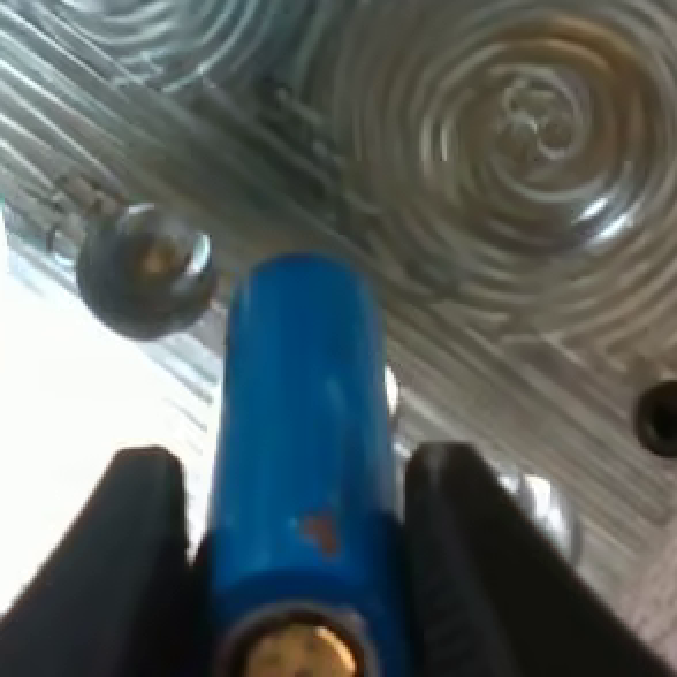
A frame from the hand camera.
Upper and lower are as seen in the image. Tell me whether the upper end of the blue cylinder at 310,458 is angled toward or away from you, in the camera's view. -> away
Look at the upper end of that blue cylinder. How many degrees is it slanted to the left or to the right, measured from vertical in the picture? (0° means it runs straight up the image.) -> left by 2°
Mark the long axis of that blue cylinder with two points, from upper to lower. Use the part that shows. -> 305,256 and 316,676
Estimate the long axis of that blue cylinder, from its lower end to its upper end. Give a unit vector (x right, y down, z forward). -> x=-0.03, y=-0.54, z=0.84
